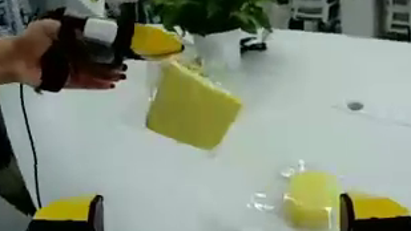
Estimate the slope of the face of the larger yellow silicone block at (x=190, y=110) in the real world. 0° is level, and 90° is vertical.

89°

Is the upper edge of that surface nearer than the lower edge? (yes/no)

yes

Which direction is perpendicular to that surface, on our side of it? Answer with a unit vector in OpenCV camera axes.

(0.16, 0.44, -0.88)

